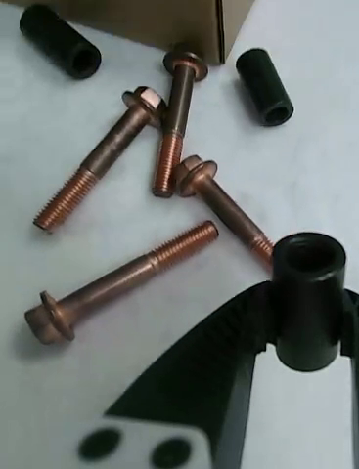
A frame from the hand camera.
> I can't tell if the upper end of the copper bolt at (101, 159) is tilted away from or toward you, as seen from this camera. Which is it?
Away from me.
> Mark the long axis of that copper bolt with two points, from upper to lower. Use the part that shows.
(156, 93) and (41, 229)
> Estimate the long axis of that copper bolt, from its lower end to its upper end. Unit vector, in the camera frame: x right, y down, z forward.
(0.56, -0.81, 0.16)
